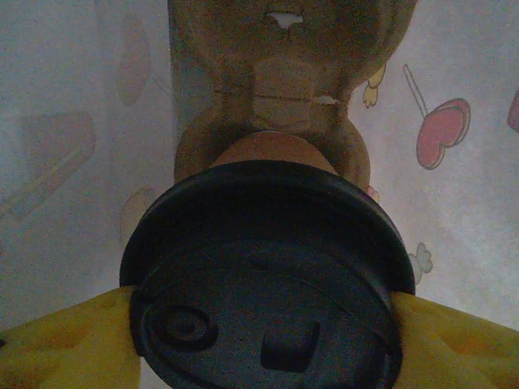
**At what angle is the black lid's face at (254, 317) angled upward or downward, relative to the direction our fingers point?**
0 degrees

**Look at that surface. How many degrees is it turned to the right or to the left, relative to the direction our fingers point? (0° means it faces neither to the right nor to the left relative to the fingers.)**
Left by 4 degrees

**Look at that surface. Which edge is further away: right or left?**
Left

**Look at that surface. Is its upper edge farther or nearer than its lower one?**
Nearer

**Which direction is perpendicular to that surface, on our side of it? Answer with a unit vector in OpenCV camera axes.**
[-0.08, 0.46, -0.88]

